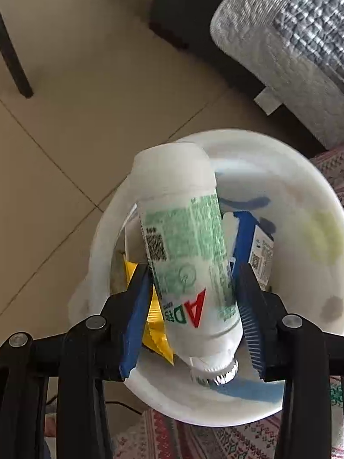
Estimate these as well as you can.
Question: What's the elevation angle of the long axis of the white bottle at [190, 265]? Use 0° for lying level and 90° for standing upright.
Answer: 7°

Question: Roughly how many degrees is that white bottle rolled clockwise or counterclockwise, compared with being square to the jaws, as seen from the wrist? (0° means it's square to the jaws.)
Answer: CCW by 13°

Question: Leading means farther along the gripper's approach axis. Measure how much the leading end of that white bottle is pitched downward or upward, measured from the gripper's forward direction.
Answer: up by 72°

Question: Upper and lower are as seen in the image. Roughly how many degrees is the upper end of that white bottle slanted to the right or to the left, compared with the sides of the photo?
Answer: left by 12°

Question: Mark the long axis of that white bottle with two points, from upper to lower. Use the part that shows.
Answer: [165, 144] and [217, 384]

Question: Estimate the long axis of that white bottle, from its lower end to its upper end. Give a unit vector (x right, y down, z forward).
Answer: (-0.20, -0.98, -0.04)

